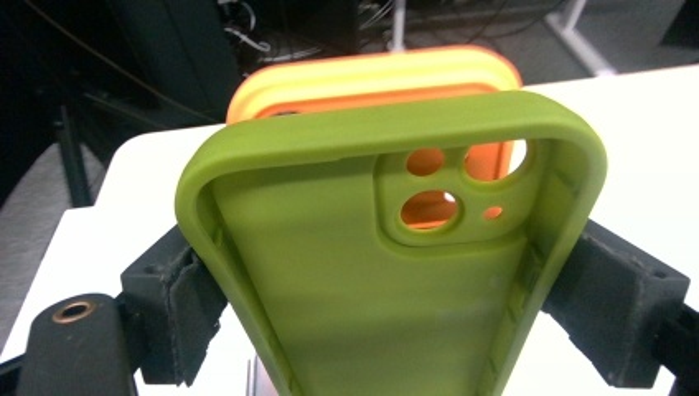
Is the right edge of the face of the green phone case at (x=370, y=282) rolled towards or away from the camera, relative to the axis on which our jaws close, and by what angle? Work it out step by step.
Normal (right, down, forward): x=0.05, y=0.59, z=-0.81
Line between the fingertips: x=1.00, y=0.00, z=0.00
Result: 3° away
